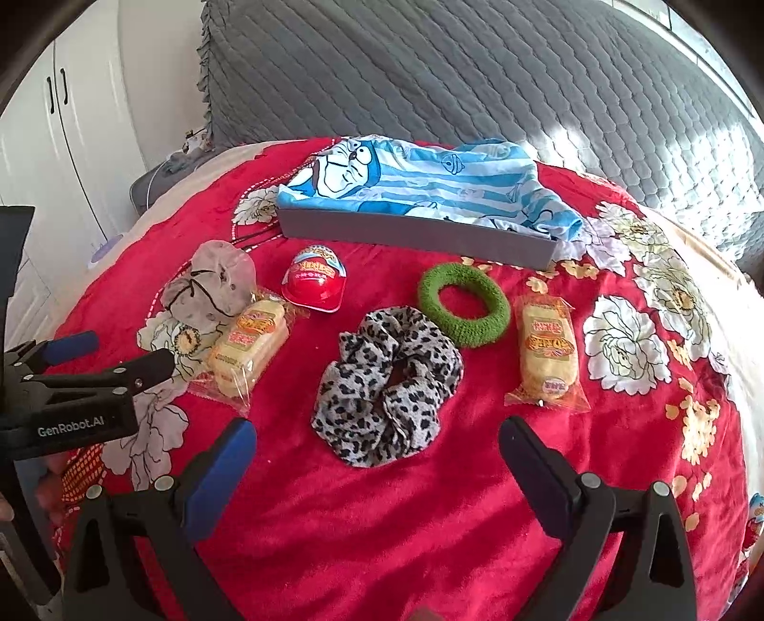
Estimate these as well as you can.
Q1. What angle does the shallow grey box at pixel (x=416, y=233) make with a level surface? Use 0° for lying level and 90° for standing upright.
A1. 1 degree

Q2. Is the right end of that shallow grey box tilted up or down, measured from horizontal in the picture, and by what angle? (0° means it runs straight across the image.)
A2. down by 7 degrees

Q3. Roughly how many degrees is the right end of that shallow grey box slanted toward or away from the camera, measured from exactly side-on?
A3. toward the camera by 9 degrees

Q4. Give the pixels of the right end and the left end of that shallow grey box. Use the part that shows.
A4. (x=554, y=259) and (x=275, y=223)

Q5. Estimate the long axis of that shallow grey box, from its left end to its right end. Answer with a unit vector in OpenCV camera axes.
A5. (0.97, 0.16, -0.20)

